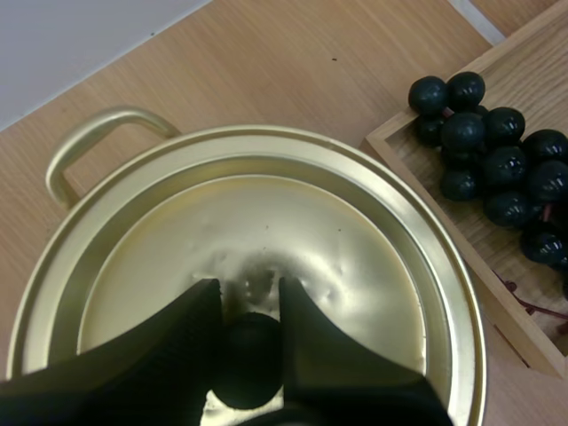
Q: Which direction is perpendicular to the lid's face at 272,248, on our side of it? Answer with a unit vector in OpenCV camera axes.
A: (-0.03, -0.12, -0.99)
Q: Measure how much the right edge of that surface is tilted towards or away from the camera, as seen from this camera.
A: Towards by 4°
